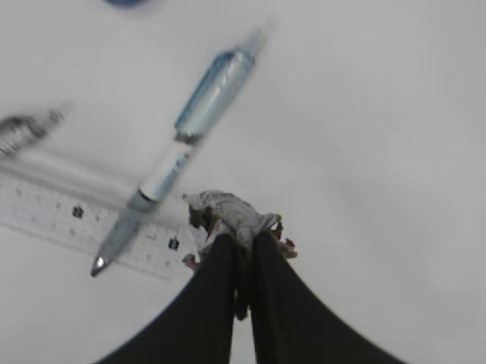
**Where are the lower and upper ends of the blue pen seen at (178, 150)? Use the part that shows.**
(95, 278) and (257, 28)

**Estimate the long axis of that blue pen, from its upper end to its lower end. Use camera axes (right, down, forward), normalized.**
x=-0.56, y=0.80, z=0.21

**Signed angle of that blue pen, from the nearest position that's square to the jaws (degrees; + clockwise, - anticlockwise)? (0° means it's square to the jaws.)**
34

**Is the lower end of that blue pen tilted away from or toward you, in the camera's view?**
away

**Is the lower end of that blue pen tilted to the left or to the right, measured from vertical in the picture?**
left

